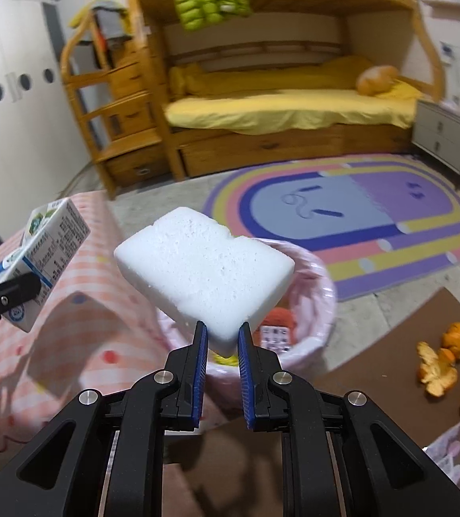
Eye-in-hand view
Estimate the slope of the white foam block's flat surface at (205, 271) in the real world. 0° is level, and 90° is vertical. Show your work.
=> Normal (right, down, forward): x=0.00, y=-0.71, z=-0.71
Up: x=-0.17, y=-0.69, z=-0.70
Result: 10°.
